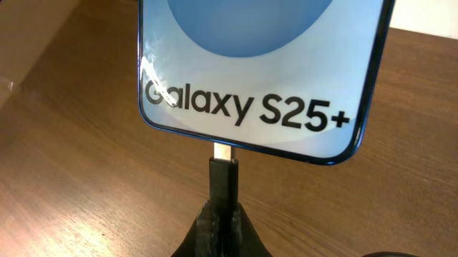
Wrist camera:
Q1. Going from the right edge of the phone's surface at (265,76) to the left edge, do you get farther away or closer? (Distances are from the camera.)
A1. farther away

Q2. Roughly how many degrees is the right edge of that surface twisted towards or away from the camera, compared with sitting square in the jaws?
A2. 19 degrees towards

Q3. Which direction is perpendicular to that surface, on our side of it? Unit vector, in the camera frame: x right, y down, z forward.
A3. [-0.33, 0.19, -0.92]

